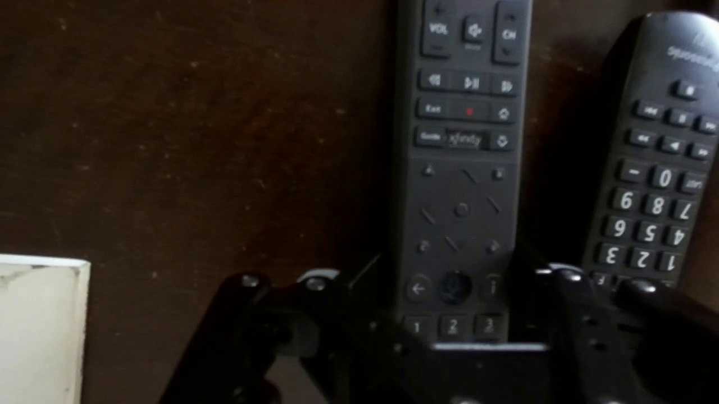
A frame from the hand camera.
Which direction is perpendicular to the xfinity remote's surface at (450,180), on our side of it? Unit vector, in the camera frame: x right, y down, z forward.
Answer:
x=0.15, y=0.08, z=-0.99
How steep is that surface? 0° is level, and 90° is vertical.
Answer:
7°
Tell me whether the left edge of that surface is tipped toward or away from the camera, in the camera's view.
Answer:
toward the camera
